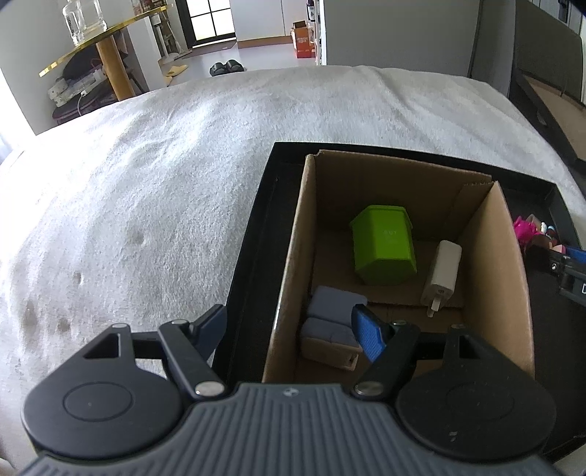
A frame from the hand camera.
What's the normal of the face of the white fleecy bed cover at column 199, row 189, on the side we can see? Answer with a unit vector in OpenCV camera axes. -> x=-0.09, y=-0.60, z=-0.79
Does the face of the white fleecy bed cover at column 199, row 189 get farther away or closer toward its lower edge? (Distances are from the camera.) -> Closer
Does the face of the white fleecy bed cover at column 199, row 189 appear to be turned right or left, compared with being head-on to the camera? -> Left
